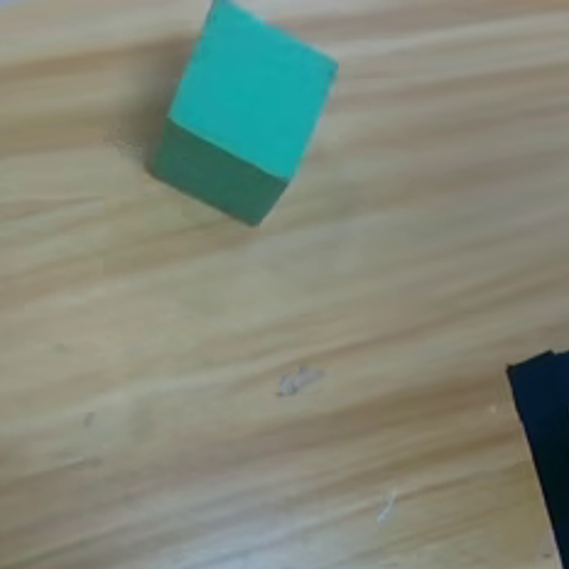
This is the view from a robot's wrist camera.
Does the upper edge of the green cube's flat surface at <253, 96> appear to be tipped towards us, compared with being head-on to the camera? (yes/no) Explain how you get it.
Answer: Normal (right, down, forward): [0.25, -0.26, -0.93]
Result: No
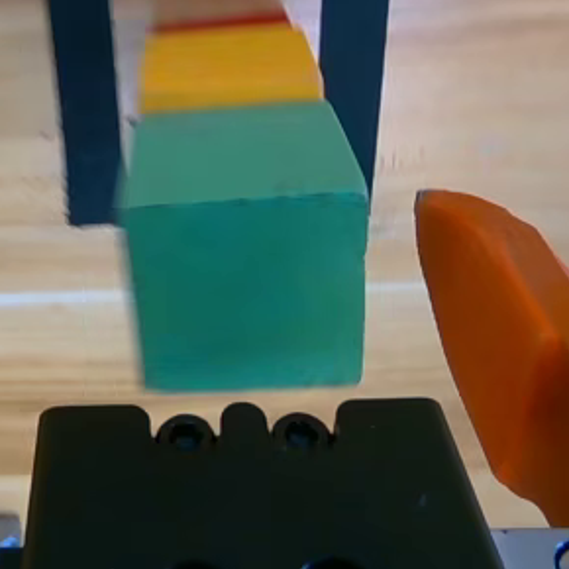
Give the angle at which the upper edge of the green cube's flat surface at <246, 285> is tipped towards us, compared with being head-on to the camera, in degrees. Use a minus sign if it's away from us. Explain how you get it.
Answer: Normal (right, down, forward): [0.12, 0.50, -0.85]
Result: 31
